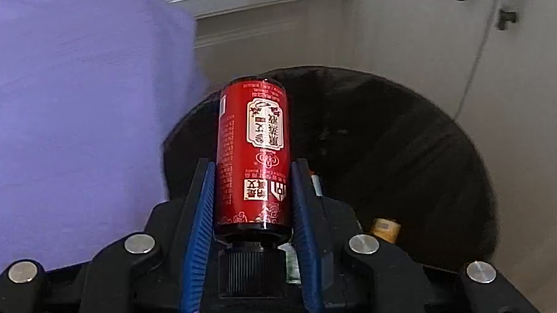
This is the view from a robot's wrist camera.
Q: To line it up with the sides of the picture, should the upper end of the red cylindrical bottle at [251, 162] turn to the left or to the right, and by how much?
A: Turn it to the left by 1 degree
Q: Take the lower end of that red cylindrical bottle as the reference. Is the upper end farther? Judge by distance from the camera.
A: Yes
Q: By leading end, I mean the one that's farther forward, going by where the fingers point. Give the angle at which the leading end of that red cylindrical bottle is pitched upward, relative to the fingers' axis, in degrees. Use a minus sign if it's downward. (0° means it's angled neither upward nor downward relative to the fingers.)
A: 39
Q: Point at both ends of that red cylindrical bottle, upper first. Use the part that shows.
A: [252, 77] and [250, 247]
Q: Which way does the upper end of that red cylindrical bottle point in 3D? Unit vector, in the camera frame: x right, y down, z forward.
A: x=-0.02, y=-0.91, z=0.41
